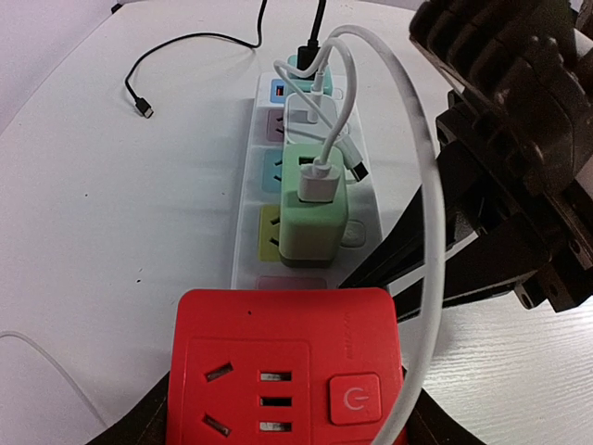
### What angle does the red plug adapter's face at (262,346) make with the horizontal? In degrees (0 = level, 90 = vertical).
4°

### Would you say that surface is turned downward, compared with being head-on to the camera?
No

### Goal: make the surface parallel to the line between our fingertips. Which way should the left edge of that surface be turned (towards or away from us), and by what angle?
Turn it 2° towards us

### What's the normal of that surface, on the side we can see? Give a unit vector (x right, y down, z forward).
[-0.02, -0.53, -0.85]

